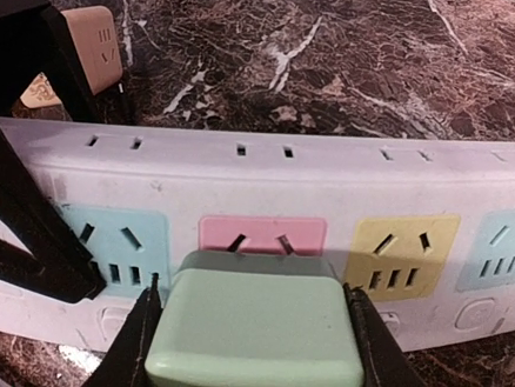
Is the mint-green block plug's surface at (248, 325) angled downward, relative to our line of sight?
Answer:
No
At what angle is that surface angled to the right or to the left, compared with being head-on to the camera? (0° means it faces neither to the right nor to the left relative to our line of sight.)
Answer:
Right by 4°
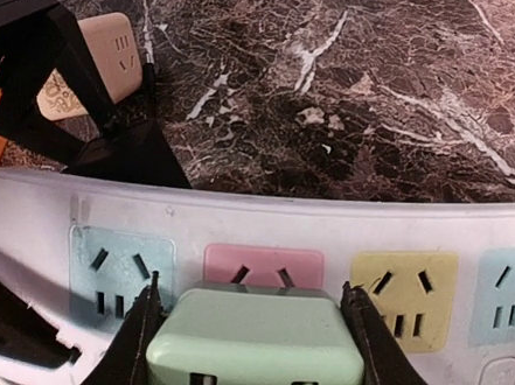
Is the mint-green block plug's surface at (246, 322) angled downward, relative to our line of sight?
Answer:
No
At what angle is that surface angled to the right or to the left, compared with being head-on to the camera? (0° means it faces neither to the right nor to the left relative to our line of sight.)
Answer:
Right by 7°
